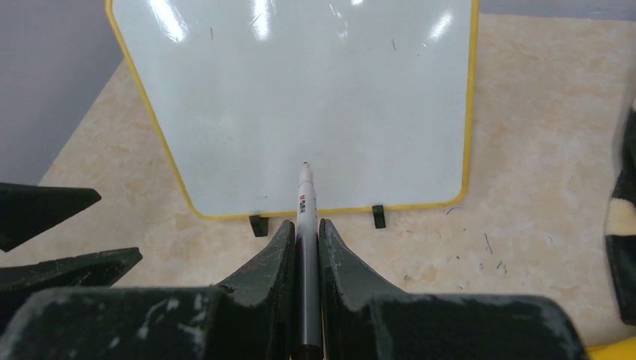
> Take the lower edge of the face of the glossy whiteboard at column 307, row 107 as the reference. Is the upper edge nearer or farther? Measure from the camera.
nearer
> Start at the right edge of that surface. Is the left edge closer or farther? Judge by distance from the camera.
farther
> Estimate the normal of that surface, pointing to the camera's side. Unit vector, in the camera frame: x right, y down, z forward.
[-0.13, 0.49, -0.86]
